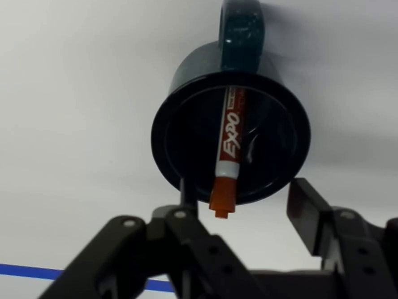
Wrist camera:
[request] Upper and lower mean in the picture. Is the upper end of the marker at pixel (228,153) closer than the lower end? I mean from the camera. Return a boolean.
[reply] false
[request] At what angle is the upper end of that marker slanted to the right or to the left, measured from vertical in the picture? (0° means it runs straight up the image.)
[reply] to the right by 8°
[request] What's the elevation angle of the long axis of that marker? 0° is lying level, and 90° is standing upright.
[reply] 45°
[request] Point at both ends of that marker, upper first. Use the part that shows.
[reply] (237,87) and (220,217)
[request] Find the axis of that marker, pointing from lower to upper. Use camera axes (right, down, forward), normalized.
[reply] [0.14, -0.96, 0.23]
